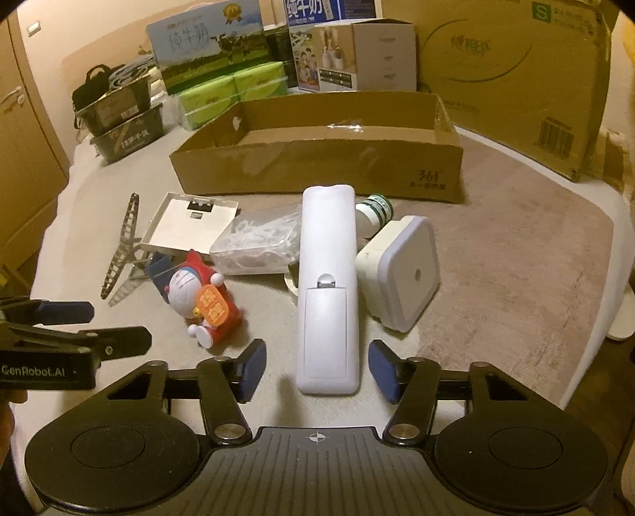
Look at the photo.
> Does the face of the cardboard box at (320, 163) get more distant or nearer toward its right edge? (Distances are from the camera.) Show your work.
Normal (right, down, forward): (-0.21, 0.73, -0.65)
Result: nearer
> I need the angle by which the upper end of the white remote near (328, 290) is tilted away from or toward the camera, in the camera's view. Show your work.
Ends: upper (330, 184); lower (325, 395)
Axis, lower to upper (right, down, forward): (0.03, -0.91, 0.41)
Result: 21 degrees away from the camera
